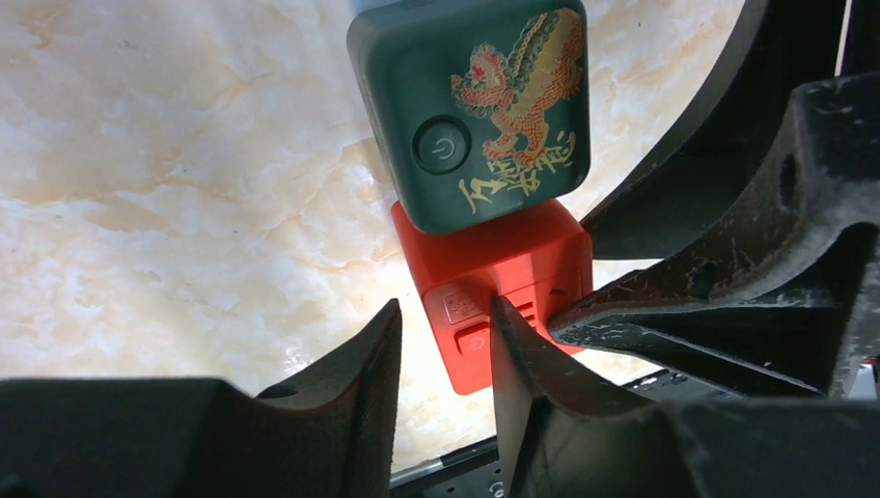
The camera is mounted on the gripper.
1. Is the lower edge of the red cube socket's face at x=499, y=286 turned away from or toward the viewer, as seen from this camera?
Away
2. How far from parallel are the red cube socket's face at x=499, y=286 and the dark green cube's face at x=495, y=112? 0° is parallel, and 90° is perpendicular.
2°
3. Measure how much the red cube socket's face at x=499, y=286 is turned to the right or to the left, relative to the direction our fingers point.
Right by 15°
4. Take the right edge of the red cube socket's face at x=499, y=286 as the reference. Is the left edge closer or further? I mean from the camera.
Closer
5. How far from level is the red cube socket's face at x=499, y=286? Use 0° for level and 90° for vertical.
4°
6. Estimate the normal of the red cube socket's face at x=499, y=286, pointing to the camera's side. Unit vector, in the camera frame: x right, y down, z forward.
(0.22, 0.49, -0.84)
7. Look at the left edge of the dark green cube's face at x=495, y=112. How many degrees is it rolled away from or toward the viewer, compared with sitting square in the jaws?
Toward by 15°
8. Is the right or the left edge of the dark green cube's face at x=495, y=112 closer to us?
Left
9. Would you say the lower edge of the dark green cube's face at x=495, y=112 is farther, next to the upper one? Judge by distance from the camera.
Yes
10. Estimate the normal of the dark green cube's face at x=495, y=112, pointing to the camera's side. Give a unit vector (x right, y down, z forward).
(0.25, 0.51, -0.83)
